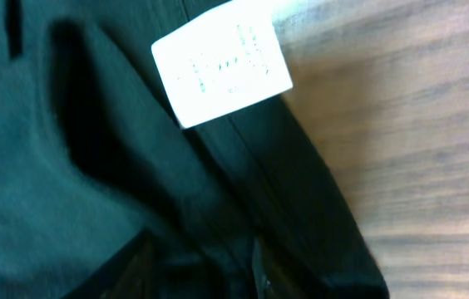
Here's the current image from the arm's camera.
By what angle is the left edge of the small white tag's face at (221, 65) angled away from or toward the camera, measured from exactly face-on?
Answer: 7° away
